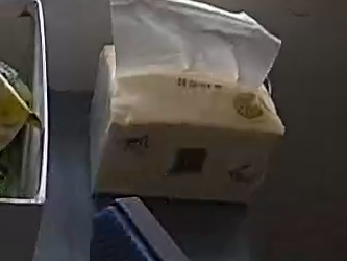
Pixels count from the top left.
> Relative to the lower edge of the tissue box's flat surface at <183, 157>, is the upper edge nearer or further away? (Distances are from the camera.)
Nearer
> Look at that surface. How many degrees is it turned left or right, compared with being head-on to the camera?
12 deg right
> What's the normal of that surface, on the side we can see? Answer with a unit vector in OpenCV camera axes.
[0.15, 0.64, -0.75]
